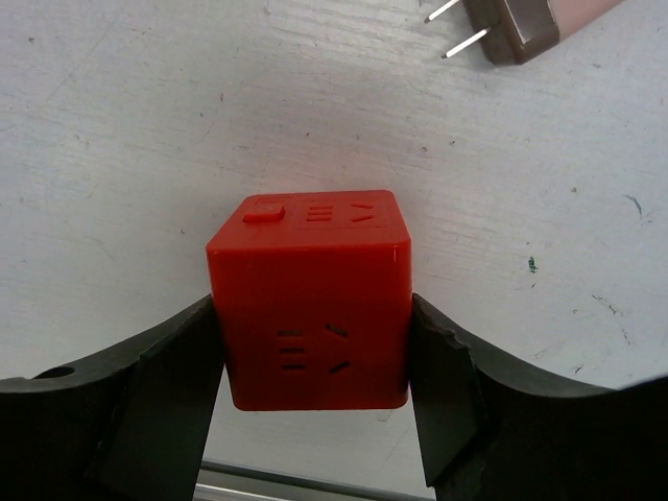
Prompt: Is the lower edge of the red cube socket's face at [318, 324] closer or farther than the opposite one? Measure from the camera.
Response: farther

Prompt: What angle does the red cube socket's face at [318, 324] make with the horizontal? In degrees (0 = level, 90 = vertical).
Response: 1 deg

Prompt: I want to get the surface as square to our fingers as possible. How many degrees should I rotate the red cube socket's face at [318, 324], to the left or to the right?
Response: turn it right by 1 deg

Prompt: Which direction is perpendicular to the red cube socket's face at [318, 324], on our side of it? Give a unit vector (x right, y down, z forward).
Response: x=-0.02, y=0.38, z=-0.93

